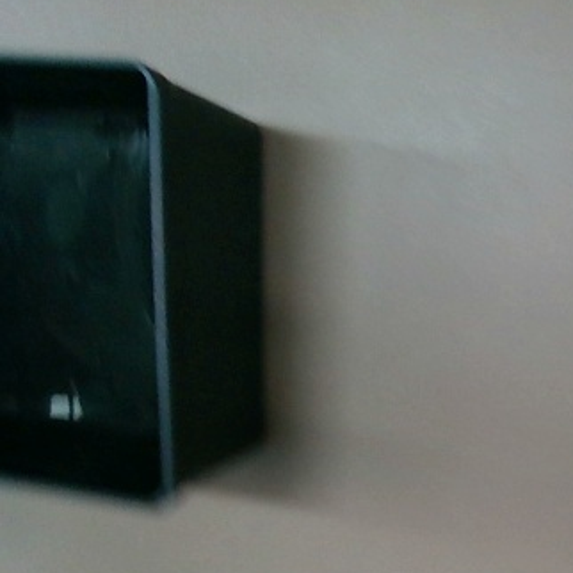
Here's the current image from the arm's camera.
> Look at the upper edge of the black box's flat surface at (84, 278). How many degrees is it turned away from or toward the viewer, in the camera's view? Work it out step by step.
Normal (right, down, forward): (-0.55, 0.05, -0.83)
Result: toward the viewer by 5°
